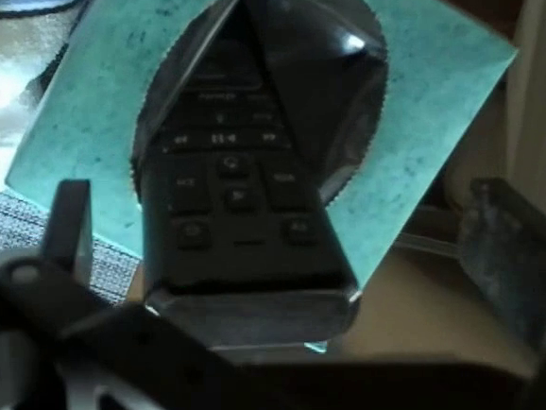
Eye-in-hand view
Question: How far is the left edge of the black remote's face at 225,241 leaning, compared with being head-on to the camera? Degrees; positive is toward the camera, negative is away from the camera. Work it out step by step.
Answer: Normal (right, down, forward): (0.07, -0.68, -0.73)
Result: 2

